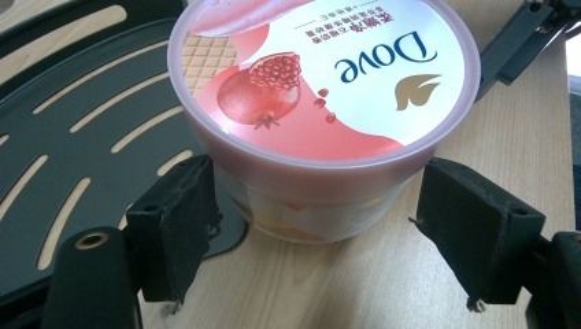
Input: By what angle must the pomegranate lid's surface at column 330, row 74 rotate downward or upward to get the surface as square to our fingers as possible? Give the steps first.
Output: Normal (right, down, forward): [0.00, -0.44, -0.90]
Fingers: [0.00, -0.30, 0.95]
Result: turn it down by 43°
